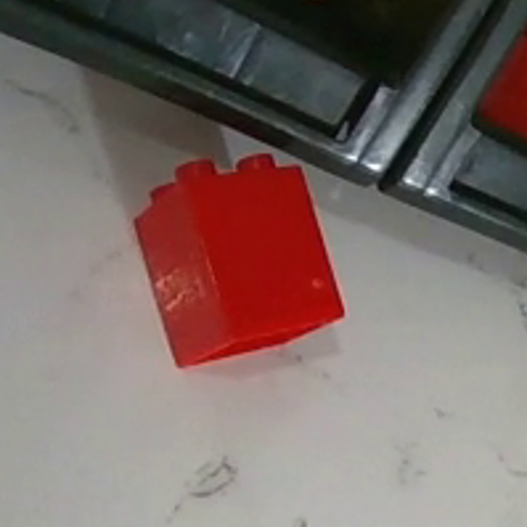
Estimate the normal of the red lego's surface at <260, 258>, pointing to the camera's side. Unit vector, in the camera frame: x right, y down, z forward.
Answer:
[0.42, -0.27, -0.86]
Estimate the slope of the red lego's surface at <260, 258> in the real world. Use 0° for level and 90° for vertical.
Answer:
2°
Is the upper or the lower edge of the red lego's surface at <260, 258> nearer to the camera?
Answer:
Lower
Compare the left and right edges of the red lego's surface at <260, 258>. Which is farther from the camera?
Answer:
Right
